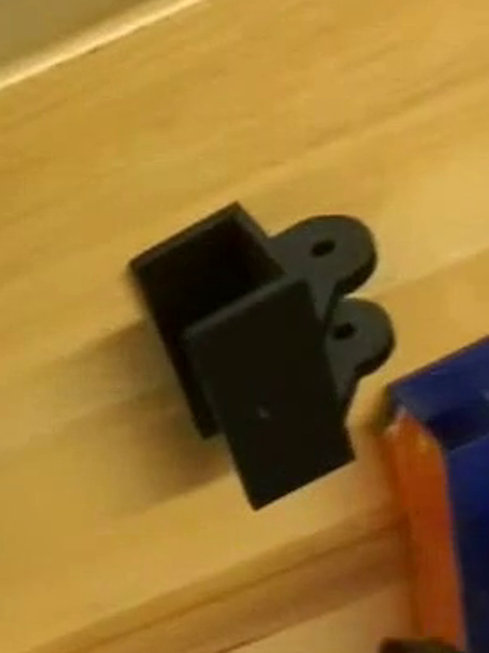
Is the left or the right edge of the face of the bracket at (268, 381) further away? right
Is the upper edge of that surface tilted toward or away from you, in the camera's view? toward
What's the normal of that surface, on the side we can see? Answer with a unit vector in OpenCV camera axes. [0.47, 0.56, -0.68]
